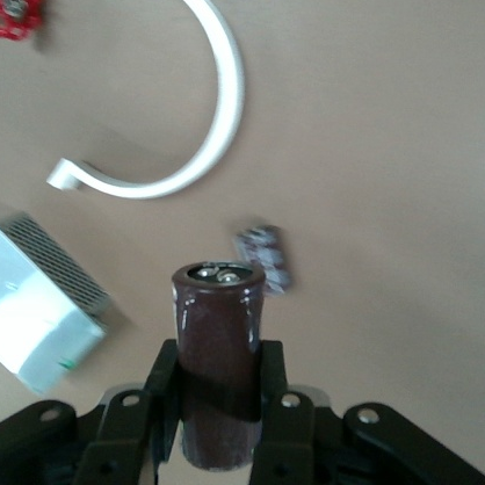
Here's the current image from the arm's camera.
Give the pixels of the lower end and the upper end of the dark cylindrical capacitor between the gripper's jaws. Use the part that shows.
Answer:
[225, 470] and [213, 262]
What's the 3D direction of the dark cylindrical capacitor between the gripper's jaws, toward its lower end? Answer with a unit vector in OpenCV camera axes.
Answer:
[0.04, 0.97, 0.22]
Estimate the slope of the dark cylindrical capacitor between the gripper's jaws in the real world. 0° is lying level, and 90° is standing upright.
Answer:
5 deg
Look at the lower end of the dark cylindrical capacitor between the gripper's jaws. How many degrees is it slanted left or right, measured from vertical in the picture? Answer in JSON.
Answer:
{"direction": "right", "degrees": 3}
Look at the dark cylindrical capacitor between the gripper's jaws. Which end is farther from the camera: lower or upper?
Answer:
the lower end
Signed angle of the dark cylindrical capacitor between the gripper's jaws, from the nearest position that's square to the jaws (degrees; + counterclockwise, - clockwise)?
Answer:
1
